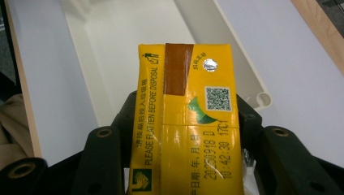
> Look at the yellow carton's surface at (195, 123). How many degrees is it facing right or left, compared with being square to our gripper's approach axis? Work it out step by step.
Normal (right, down, forward): x=0.00, y=-0.34, z=-0.94
Fingers: x=-0.01, y=-0.31, z=0.95
Result: 1° left
